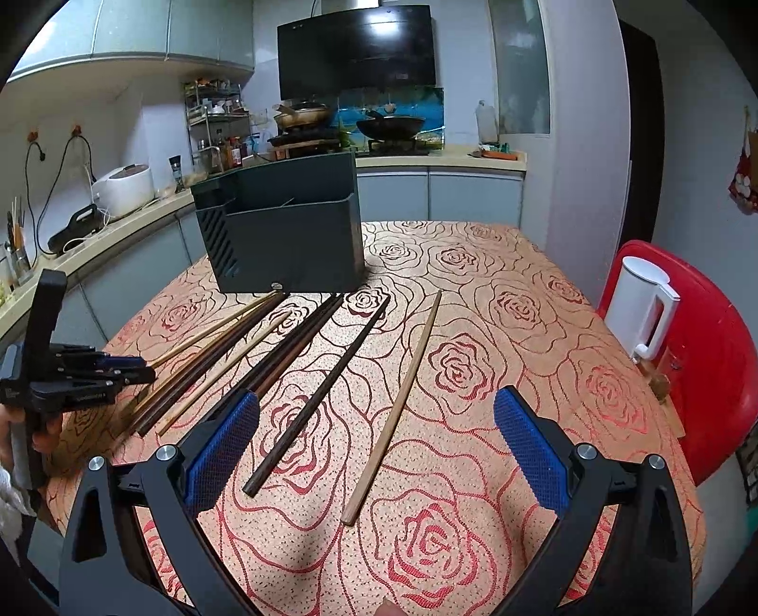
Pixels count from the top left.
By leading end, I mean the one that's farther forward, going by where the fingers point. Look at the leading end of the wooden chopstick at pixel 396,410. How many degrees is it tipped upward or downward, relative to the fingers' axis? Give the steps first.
Ends: upper 441,291; lower 345,525
Axis, lower to upper (right, down, forward): (0.34, -0.51, 0.79)
Fingers: (-0.01, -0.25, 0.97)
Result: 19° upward.
